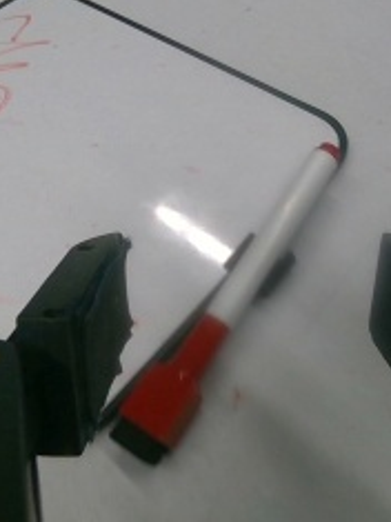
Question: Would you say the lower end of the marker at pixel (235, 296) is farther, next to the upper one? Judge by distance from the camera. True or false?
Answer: False

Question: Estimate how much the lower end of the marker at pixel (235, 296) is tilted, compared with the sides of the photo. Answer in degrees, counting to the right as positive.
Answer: -34

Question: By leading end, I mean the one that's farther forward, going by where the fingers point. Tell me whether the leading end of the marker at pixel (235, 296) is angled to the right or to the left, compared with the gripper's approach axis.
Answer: Right

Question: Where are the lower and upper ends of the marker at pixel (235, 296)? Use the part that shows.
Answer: (131, 451) and (335, 146)

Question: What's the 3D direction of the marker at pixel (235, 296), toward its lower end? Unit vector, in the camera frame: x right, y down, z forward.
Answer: [-0.55, 0.74, -0.40]

